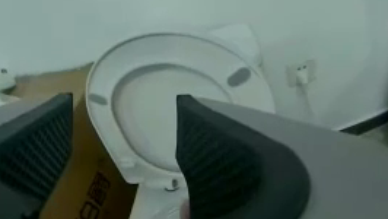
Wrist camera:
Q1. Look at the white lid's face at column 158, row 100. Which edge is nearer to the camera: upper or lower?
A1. The upper edge.

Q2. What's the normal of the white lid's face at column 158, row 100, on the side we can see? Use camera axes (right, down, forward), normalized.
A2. (-0.07, 0.69, -0.72)

